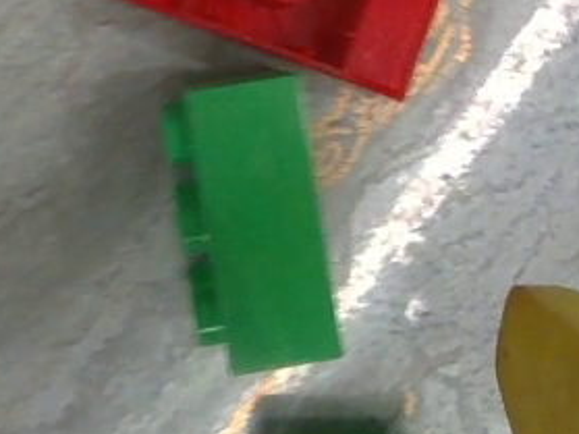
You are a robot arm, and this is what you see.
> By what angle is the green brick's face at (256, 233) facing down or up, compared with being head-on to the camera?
14° down.
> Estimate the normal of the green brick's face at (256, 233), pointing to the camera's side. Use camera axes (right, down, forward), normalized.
x=0.14, y=0.23, z=-0.96
